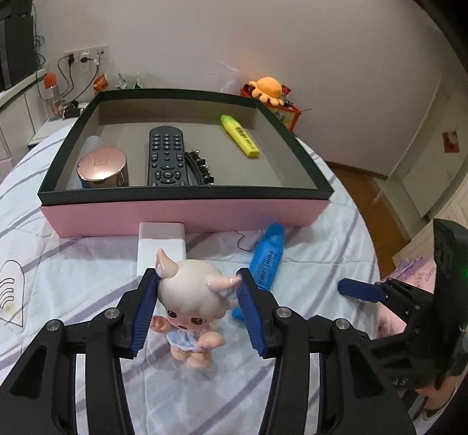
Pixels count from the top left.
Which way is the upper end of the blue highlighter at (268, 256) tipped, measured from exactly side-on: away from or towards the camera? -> away
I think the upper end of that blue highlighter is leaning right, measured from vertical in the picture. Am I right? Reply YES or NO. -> YES
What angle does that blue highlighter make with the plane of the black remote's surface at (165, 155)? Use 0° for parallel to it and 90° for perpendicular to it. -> 1°
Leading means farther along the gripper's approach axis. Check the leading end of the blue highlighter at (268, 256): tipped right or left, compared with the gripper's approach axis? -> right
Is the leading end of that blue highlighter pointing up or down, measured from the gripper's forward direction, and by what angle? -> up by 38°
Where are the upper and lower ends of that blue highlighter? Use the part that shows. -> (276, 223) and (258, 289)
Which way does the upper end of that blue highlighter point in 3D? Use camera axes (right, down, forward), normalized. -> x=0.30, y=-0.73, z=0.62
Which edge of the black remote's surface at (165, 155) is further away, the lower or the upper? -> upper
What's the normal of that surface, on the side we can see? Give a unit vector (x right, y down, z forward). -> x=0.29, y=-0.54, z=-0.79
